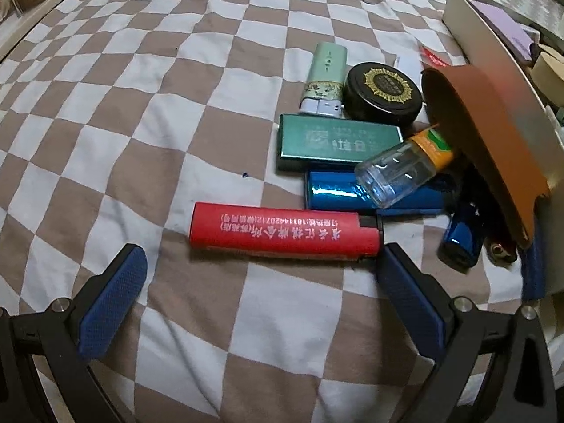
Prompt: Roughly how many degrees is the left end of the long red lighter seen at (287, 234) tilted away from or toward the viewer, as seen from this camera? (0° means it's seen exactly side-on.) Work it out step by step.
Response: Ends: left (190, 225); right (383, 237)
Axis, right to left (right, down, forward): [-1.00, -0.07, -0.04]
Result: toward the viewer by 4°

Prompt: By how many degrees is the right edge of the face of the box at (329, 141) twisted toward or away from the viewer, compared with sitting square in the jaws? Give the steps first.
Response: Normal (right, down, forward): [0.05, -0.38, -0.92]
Line between the fingertips: [1.00, 0.00, 0.10]
Result: toward the viewer by 3°

